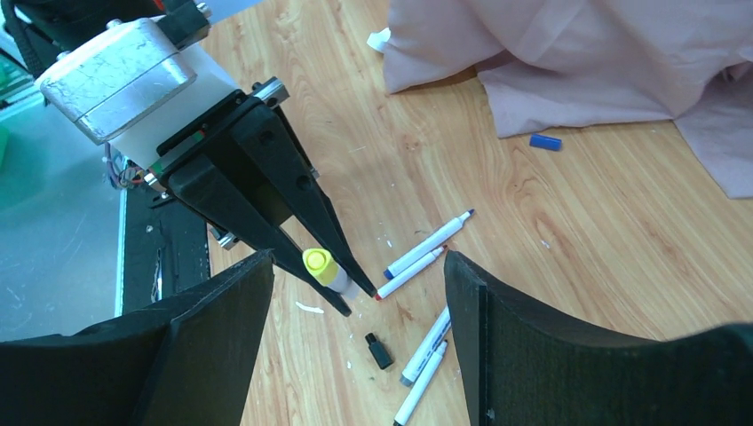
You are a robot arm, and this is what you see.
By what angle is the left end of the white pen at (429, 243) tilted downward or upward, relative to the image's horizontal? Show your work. Ends: left (385, 276); right (474, 211)
Result: 36° down
